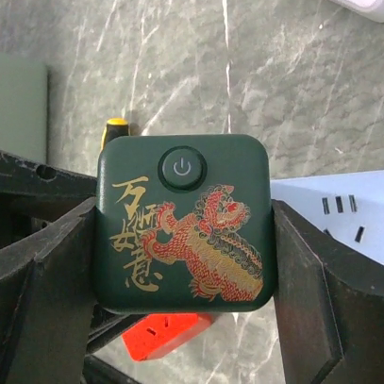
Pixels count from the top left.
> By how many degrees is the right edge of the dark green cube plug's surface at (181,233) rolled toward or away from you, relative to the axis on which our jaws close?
toward by 1°
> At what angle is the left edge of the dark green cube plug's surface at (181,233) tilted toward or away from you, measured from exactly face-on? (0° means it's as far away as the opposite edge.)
away by 5°
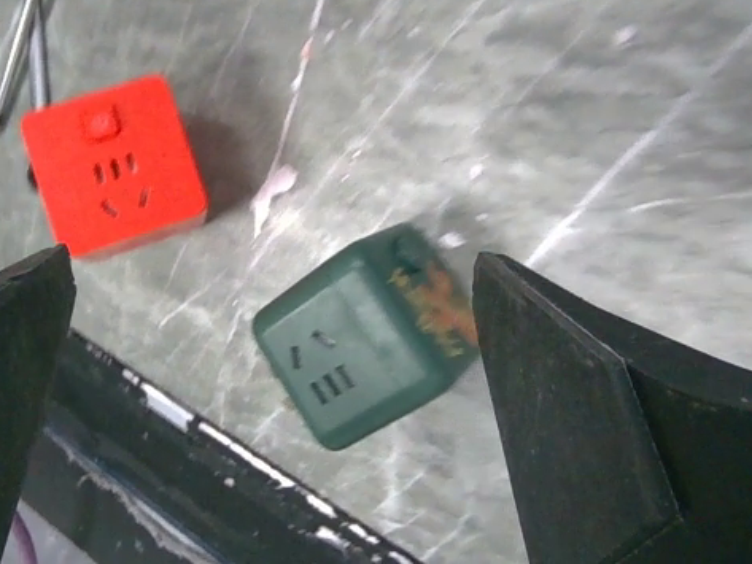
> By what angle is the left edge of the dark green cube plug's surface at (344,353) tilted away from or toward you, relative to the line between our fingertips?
away by 27°
